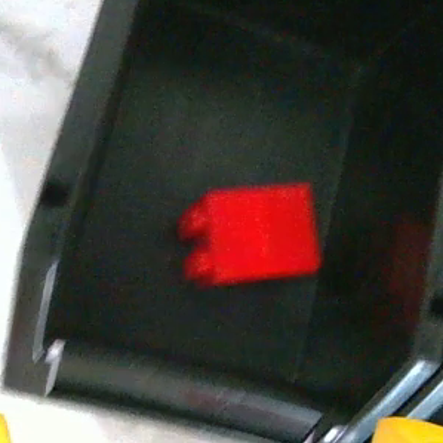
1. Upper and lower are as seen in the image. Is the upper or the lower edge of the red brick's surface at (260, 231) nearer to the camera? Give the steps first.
Normal (right, down, forward): [0.24, -0.17, -0.96]
Result: The lower edge.
